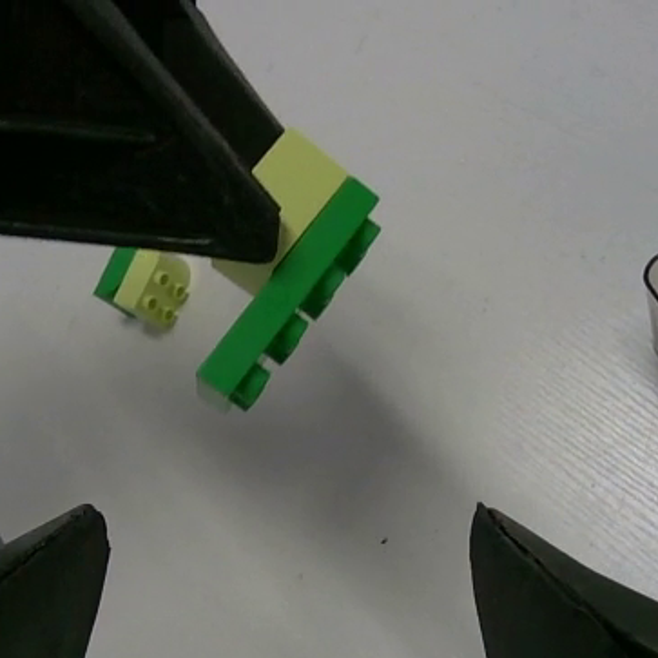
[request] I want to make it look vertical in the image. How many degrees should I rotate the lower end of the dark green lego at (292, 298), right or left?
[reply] turn it 37 deg right
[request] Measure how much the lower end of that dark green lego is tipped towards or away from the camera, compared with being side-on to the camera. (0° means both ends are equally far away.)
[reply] 19 deg towards
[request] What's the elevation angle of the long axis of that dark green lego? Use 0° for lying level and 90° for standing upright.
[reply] 11 deg
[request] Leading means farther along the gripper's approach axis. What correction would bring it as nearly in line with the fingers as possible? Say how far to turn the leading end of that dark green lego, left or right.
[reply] turn it 38 deg left
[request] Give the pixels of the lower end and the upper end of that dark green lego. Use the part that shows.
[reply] (215, 399) and (373, 193)
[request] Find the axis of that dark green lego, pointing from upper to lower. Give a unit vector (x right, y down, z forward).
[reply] x=-0.57, y=0.76, z=-0.31
